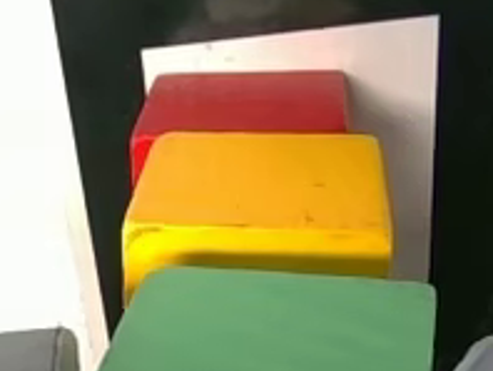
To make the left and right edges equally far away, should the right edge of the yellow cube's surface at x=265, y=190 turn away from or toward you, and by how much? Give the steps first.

Normal (right, down, forward): (0.00, -0.90, -0.43)
Result: turn it toward me by 1 degree

